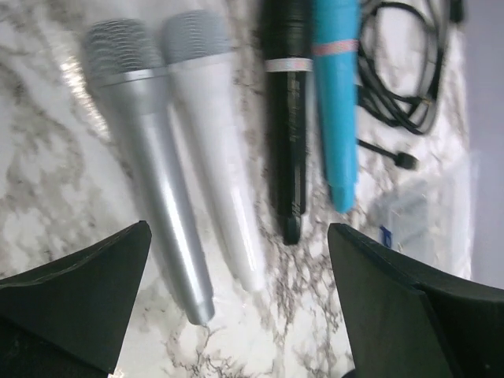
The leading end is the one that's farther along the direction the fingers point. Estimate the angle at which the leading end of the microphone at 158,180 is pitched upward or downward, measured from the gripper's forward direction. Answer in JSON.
{"direction": "up", "degrees": 65}
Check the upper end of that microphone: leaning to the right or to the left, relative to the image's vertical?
Left
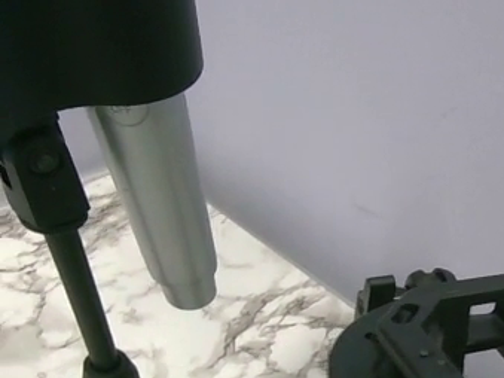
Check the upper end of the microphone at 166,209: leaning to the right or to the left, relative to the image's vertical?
Left
